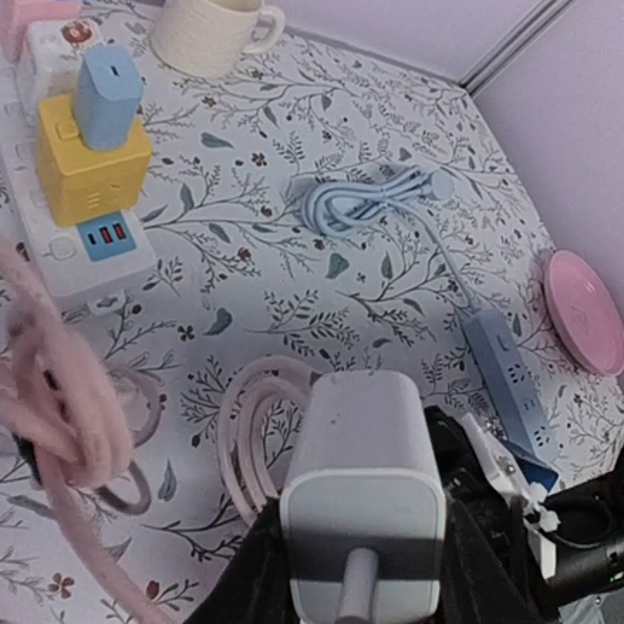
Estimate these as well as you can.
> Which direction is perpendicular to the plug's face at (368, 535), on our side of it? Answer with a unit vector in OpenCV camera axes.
x=-0.13, y=0.21, z=-0.97
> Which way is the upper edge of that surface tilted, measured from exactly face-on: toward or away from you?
Toward me.
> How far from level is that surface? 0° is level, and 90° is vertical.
53 degrees.
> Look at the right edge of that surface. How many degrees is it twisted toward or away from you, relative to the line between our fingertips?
Toward me by 1 degree.
